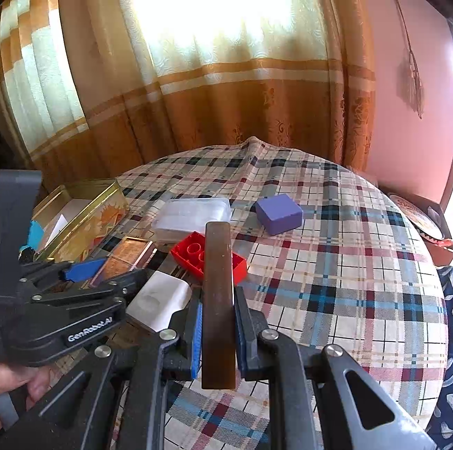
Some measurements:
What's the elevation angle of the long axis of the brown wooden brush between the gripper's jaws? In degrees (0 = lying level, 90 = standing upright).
13 degrees

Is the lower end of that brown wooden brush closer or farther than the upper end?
closer

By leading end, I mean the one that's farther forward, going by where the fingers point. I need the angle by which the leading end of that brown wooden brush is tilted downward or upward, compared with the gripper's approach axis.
41 degrees upward

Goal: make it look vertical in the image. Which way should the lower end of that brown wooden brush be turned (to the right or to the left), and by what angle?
0 degrees

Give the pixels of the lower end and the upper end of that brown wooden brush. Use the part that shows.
(218, 389) and (217, 222)

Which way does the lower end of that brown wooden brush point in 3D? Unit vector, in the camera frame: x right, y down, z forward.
x=0.03, y=0.79, z=-0.62

